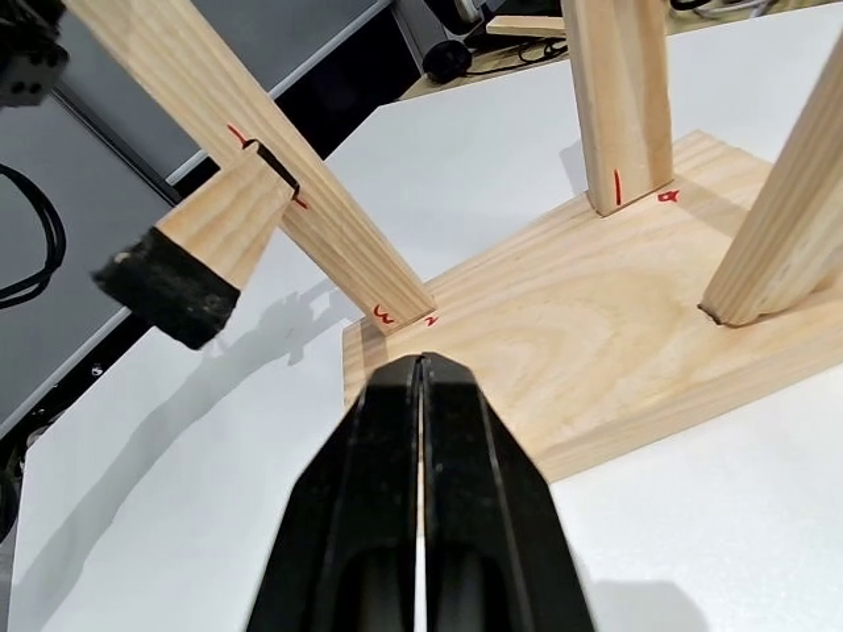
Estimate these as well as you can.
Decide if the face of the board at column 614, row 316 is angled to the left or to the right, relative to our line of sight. to the left
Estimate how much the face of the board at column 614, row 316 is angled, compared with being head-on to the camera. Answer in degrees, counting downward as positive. -40
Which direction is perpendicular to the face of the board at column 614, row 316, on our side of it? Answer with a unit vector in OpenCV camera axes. (-0.49, -0.63, -0.60)
